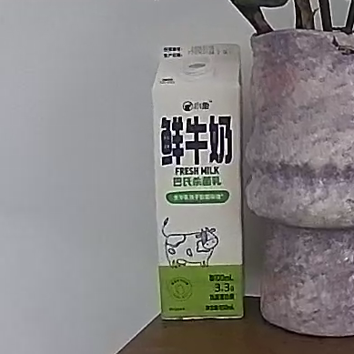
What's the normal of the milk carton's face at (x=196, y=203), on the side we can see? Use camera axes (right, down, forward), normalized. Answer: [-0.13, 0.13, -0.98]
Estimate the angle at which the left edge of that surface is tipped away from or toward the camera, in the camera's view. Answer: 6° away from the camera
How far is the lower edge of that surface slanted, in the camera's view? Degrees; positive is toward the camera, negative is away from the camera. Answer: -10
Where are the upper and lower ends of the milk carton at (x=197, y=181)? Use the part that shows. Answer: (x=195, y=45) and (x=202, y=318)
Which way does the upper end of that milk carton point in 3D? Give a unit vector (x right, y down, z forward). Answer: [-0.04, -0.99, -0.12]
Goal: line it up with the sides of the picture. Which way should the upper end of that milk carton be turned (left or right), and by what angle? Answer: Turn it 2° right
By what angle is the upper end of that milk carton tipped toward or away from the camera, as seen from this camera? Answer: 8° toward the camera
